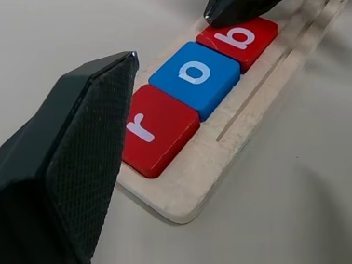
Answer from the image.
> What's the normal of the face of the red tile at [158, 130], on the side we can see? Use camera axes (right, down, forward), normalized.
(-0.16, -0.52, -0.84)
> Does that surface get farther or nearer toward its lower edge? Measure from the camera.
nearer
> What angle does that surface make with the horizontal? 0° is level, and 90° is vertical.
2 degrees
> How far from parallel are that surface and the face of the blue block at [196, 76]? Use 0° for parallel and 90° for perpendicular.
1 degree
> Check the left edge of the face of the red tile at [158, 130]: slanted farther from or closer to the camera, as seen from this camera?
farther from the camera
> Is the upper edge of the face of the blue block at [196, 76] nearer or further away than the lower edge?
further away
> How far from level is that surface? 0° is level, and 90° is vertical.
3 degrees
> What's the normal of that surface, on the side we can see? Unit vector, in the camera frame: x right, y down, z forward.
(-0.14, -0.51, -0.85)
